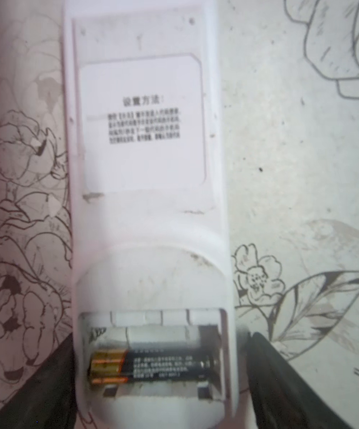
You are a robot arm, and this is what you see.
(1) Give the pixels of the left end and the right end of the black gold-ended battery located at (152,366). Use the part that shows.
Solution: (89,367) and (215,365)
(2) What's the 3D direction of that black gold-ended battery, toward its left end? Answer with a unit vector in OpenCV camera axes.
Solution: [-1.00, 0.03, -0.03]
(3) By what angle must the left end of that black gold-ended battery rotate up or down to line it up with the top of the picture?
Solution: Turn it 1° up.
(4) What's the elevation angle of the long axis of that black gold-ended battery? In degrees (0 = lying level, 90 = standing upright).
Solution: 1°.
